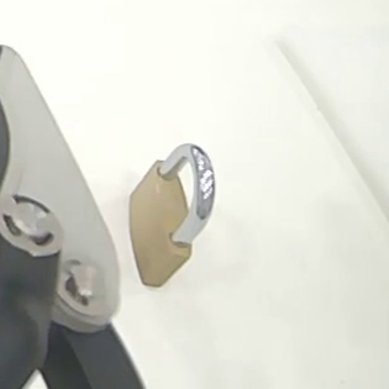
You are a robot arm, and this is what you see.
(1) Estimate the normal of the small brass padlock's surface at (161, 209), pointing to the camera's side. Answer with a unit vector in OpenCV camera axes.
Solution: x=-0.88, y=-0.09, z=-0.46
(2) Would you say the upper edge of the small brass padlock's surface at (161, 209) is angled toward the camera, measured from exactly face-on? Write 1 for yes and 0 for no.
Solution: 0
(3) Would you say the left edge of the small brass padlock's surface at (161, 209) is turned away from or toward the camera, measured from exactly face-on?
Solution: Away
